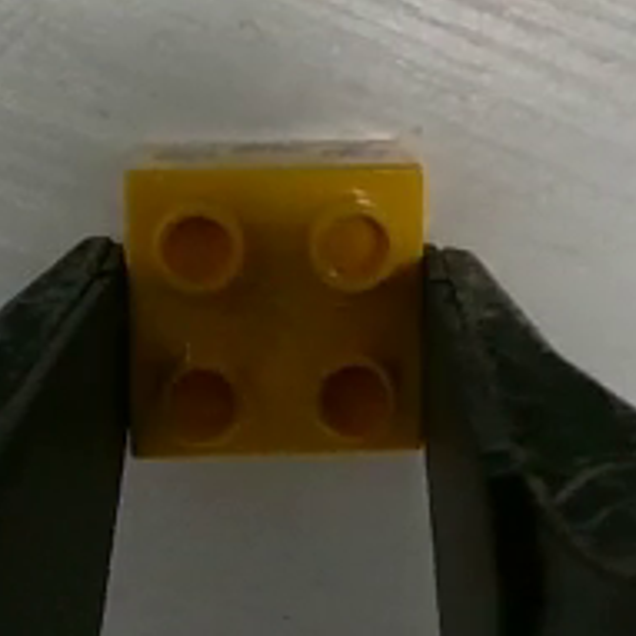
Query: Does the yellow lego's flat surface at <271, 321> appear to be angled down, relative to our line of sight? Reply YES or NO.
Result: YES
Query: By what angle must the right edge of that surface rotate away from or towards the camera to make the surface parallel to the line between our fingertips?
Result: Turn it towards the camera by 1°.
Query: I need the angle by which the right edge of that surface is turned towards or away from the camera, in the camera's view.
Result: Towards the camera by 2°.
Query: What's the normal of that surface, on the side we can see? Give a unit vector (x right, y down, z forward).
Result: x=0.01, y=0.24, z=-0.97
